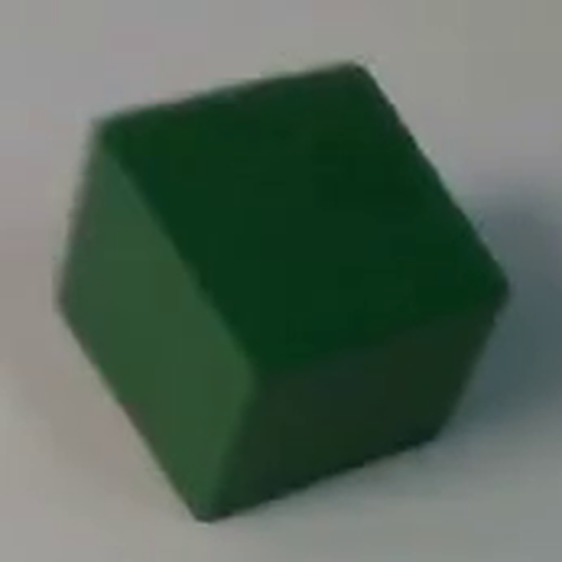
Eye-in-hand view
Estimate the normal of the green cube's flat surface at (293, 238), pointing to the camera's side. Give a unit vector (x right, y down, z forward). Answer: x=0.19, y=-0.60, z=-0.78
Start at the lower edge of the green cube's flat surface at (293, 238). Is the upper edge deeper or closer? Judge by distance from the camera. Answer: Deeper.
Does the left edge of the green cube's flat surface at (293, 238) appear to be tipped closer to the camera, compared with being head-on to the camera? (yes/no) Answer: Yes.
